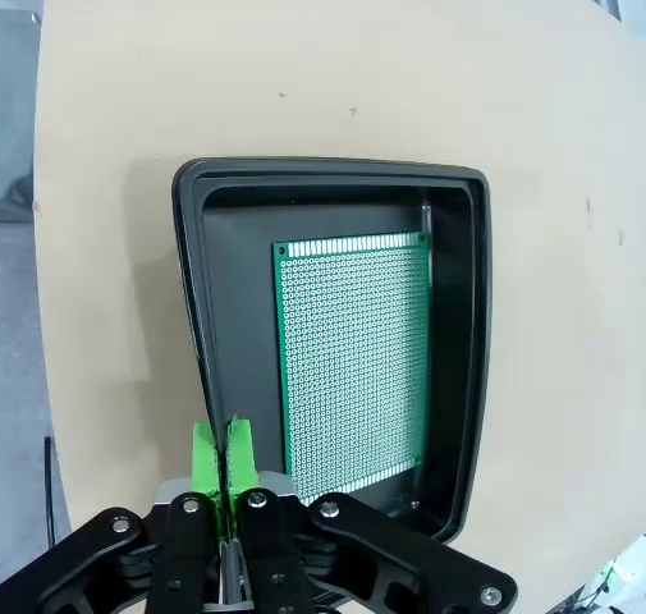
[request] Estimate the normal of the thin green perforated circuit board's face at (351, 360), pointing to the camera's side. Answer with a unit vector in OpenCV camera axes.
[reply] (0.50, 0.15, -0.85)
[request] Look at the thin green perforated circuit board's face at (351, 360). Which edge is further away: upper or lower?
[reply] the lower edge
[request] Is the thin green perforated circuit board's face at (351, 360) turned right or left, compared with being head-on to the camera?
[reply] right
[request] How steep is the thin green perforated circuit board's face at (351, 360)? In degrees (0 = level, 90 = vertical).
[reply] 4°
